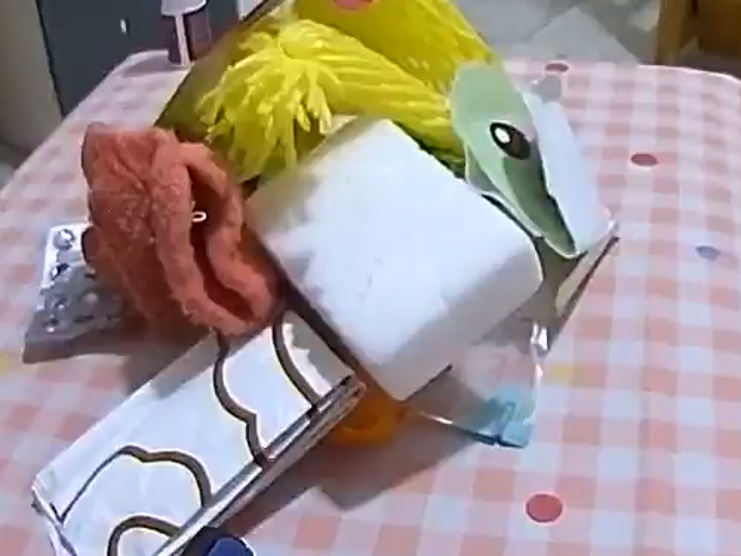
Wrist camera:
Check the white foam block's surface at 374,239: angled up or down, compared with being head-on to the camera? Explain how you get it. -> Normal (right, down, forward): (-0.31, -0.54, -0.78)
Result: Up.
